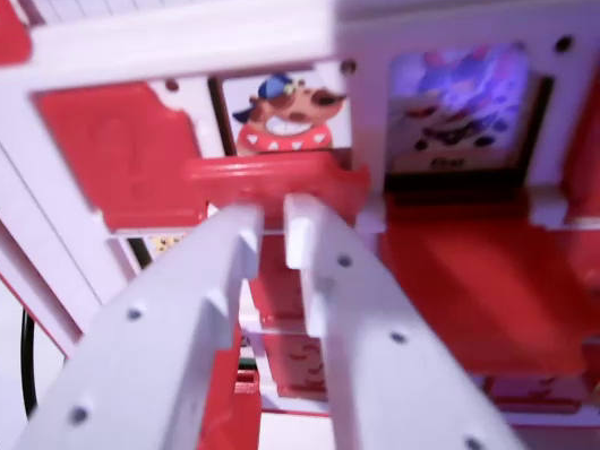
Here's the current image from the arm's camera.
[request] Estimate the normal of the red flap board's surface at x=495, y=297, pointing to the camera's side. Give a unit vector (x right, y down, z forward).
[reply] [-0.10, -0.70, -0.71]
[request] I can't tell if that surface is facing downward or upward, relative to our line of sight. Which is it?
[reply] Up.
